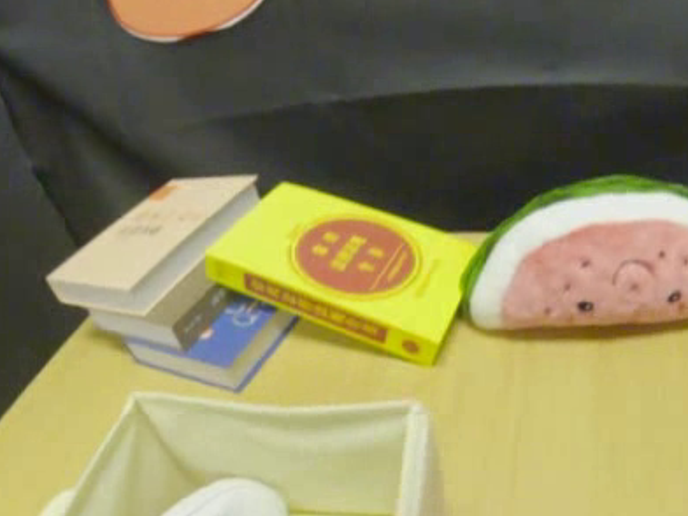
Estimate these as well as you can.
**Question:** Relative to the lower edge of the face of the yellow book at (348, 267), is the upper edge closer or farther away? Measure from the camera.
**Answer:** Farther away.

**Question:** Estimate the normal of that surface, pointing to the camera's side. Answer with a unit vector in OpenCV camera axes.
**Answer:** [0.06, -0.72, -0.69]

